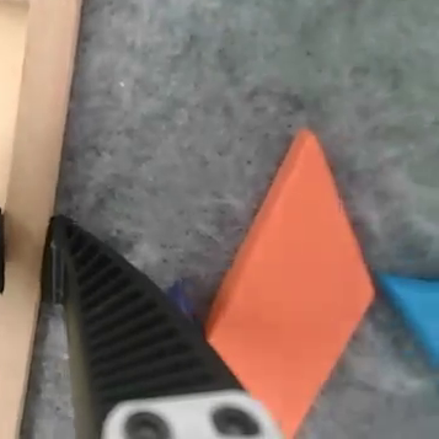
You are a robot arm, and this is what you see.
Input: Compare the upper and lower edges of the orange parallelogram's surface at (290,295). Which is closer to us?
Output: Upper.
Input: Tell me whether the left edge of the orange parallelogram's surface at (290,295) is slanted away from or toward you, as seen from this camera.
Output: Toward.
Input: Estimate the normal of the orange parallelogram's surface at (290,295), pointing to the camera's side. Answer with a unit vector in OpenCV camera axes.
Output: (0.14, 0.27, -0.95)
